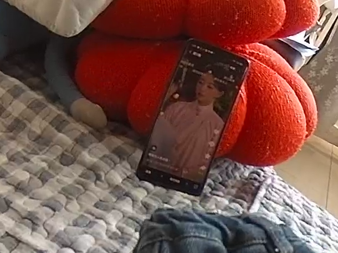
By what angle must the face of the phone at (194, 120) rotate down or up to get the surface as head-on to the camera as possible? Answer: turn it down by 4°
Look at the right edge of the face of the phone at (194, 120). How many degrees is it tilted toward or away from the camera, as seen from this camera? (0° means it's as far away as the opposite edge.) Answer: away by 9°
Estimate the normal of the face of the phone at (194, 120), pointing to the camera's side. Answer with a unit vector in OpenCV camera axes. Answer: x=0.09, y=-0.06, z=-0.99
